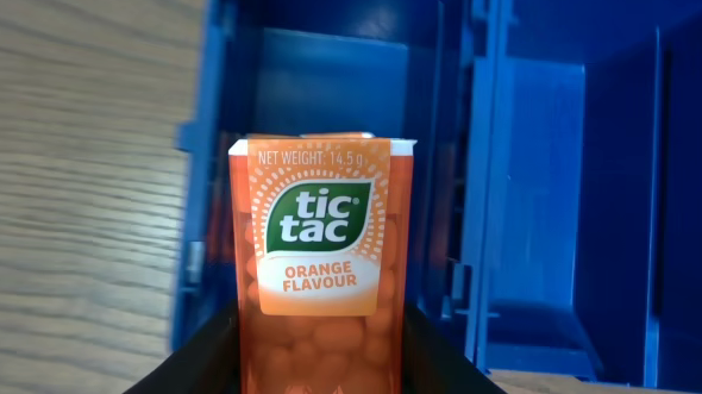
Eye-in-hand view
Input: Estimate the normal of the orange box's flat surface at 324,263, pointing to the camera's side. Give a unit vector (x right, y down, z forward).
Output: x=0.09, y=0.09, z=-0.99
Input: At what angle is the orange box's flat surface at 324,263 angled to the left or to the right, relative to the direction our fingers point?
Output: to the right by 4 degrees
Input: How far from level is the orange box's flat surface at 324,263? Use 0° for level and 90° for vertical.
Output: 7 degrees
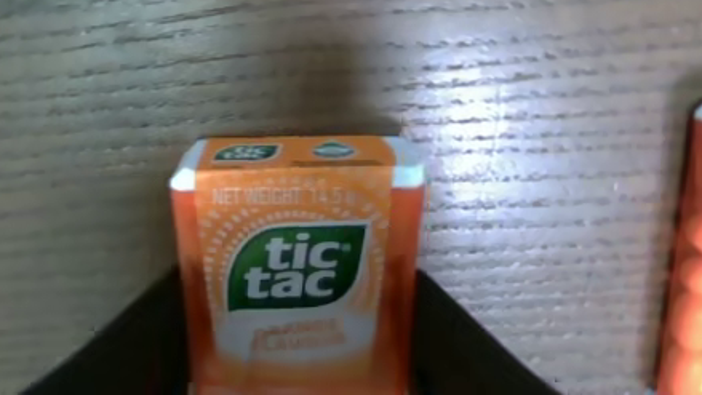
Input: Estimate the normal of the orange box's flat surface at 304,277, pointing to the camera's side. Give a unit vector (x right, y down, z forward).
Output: x=0.12, y=0.35, z=-0.93
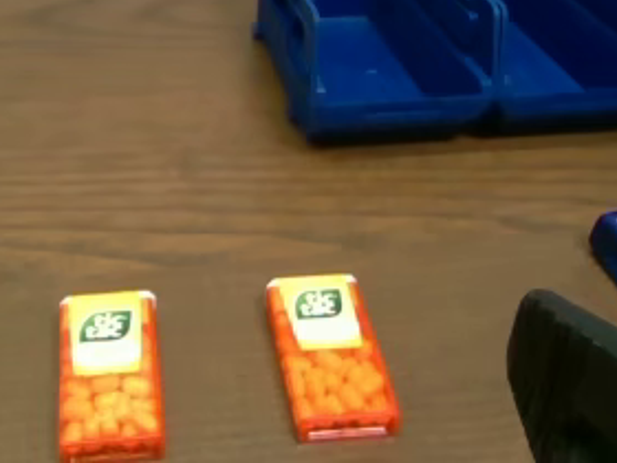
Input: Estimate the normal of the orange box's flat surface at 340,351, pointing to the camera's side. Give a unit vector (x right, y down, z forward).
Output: x=0.08, y=-0.68, z=-0.73
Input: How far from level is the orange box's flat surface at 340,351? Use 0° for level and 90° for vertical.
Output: 3 degrees
